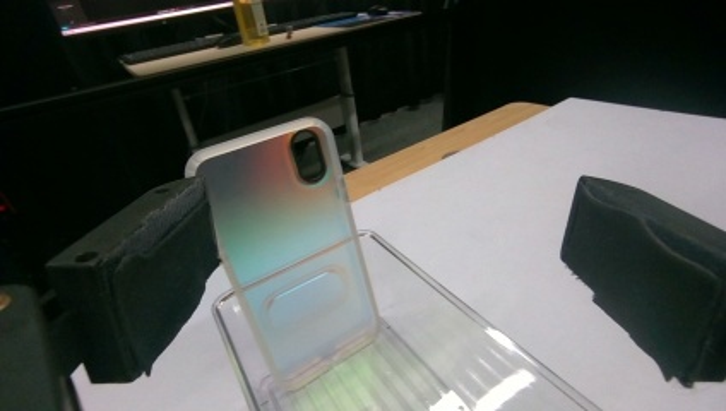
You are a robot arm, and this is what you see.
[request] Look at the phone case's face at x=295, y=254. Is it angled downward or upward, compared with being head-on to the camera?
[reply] Down
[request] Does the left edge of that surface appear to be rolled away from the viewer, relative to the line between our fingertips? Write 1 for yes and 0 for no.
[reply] 0
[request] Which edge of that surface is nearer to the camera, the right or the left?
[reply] Left
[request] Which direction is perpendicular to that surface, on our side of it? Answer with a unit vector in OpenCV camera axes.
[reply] [0.52, 0.25, -0.82]
